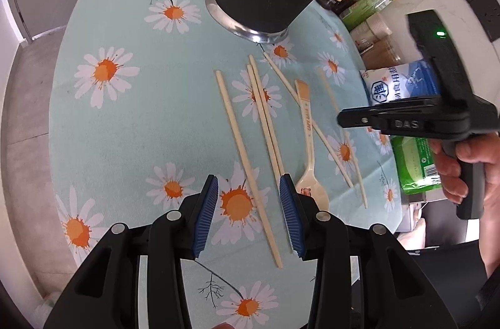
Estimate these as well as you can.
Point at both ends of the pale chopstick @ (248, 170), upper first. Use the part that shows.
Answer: (217, 70) and (281, 268)
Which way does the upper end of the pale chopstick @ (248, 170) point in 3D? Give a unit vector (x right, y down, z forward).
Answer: (-0.30, -0.95, -0.03)
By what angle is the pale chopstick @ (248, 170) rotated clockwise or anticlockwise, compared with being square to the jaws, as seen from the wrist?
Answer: 19° anticlockwise
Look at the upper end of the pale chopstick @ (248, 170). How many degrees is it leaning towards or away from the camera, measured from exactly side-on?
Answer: 4° towards the camera
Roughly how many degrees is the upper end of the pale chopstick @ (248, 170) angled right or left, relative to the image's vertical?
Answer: 18° left
